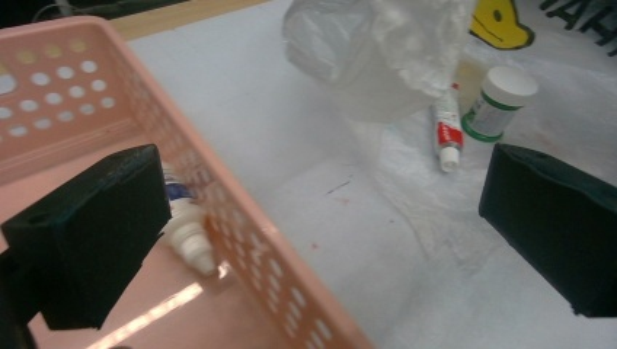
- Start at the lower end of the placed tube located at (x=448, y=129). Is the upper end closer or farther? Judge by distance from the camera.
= farther
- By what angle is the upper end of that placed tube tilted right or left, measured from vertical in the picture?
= 1 deg left
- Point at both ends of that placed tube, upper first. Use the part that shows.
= (x=447, y=84) and (x=449, y=172)
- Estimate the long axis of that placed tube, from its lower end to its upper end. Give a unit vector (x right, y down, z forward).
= [0.27, -0.71, 0.65]
